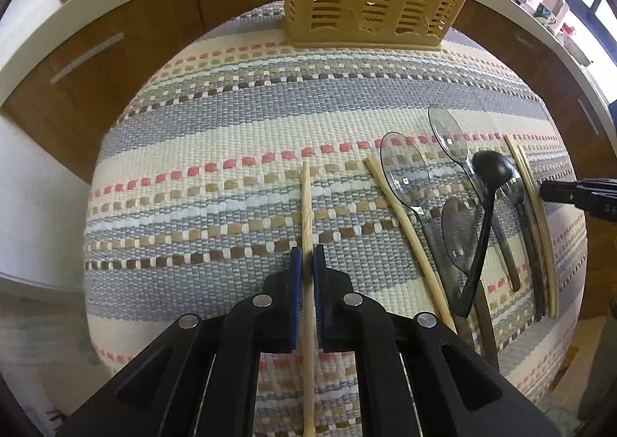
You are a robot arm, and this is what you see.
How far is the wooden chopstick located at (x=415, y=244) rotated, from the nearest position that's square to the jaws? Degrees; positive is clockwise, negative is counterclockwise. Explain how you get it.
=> Ends: upper (x=368, y=156); lower (x=453, y=334)
Axis, lower to upper (right, down, forward): (-0.41, -0.89, 0.20)
Fingers: (-0.01, -0.35, 0.94)
Result: -29
